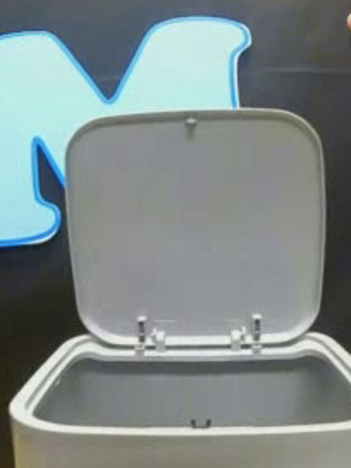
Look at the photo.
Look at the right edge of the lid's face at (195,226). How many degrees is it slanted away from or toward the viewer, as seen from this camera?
0 degrees.
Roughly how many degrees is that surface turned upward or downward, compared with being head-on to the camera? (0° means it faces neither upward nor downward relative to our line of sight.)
7 degrees down.
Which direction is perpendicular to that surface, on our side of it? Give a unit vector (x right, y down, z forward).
[-0.03, 0.14, -0.99]
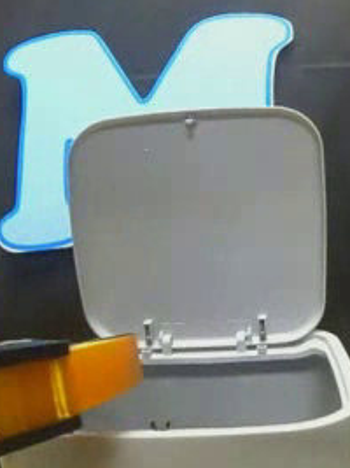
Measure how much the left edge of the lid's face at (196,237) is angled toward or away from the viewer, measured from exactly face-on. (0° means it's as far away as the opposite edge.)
7 degrees away.
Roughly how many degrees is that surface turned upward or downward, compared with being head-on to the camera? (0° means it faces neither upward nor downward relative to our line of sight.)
9 degrees down.
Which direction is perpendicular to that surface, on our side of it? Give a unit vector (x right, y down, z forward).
[-0.16, 0.14, -0.98]
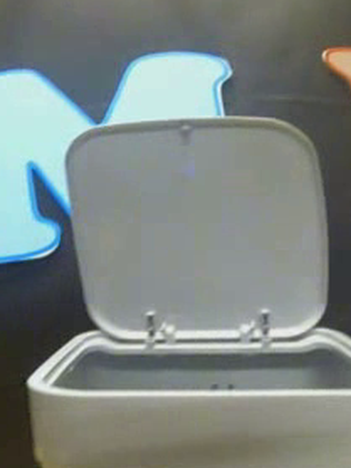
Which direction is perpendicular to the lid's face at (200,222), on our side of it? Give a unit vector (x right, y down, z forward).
[0.00, 0.04, -1.00]
